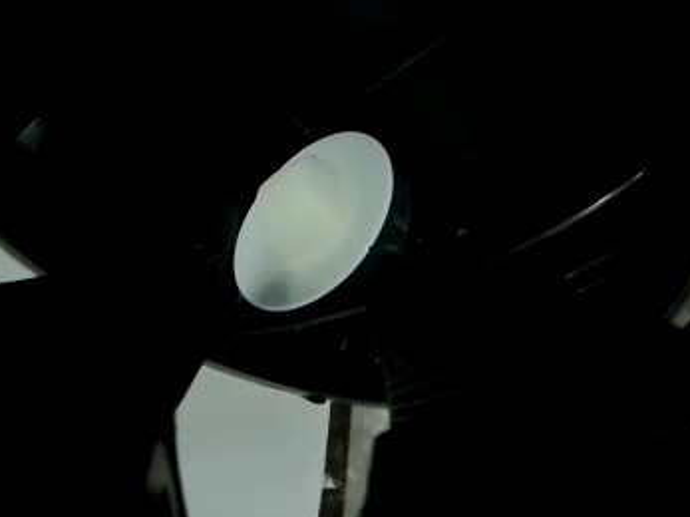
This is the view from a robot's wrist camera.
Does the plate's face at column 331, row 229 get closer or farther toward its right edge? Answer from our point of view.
Closer
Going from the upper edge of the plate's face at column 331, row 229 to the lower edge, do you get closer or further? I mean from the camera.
Closer
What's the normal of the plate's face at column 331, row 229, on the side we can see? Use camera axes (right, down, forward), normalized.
(-0.51, -0.34, -0.79)
